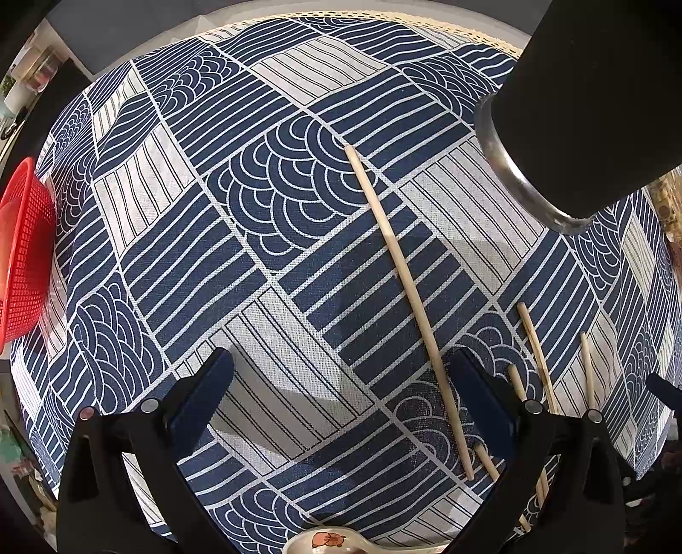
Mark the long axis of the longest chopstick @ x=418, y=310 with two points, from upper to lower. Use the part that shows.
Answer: x=346, y=145 and x=470, y=480
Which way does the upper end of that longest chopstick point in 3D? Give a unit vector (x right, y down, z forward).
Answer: [-0.35, -0.93, 0.13]
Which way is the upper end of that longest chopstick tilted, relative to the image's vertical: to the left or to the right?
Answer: left
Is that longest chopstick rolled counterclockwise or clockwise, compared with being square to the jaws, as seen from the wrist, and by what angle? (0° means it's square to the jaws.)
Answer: 22° CCW
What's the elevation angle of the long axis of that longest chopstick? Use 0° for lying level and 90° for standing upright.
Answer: 0°
